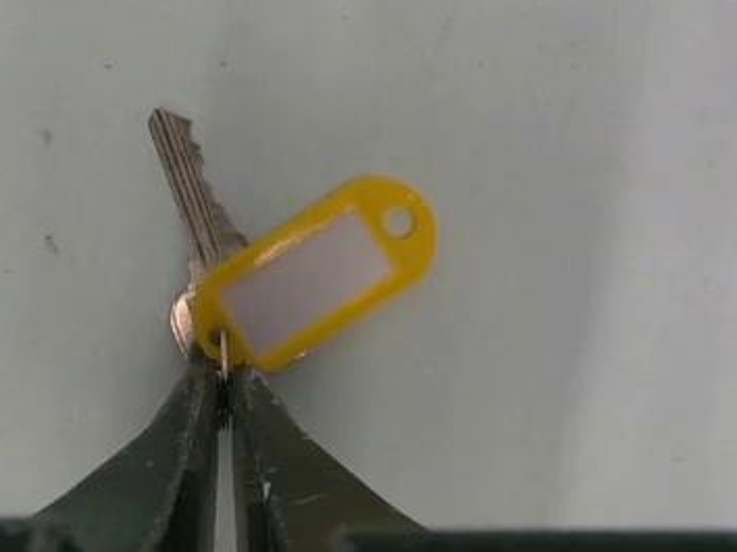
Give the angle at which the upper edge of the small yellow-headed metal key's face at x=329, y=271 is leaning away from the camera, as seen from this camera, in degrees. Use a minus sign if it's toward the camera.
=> 4
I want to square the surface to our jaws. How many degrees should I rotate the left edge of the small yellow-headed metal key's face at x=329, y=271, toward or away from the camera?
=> Turn it 2° toward the camera.
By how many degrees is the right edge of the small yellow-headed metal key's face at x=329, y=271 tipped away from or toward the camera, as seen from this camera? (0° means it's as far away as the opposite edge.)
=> 4° away.
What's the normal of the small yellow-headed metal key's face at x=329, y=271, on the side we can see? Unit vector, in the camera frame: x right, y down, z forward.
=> [0.12, -0.06, -0.99]
